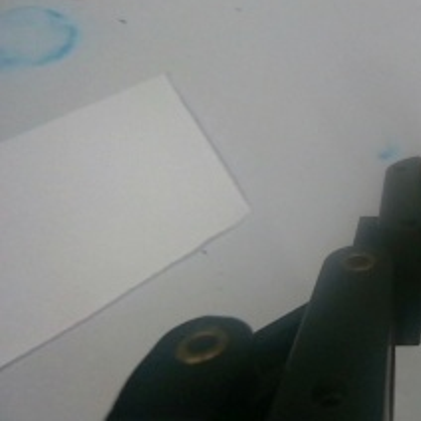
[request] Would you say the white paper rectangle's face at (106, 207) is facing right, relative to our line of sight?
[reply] No
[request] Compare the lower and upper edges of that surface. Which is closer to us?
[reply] The lower edge
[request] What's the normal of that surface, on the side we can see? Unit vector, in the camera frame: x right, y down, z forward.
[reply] [-0.30, -0.38, -0.87]
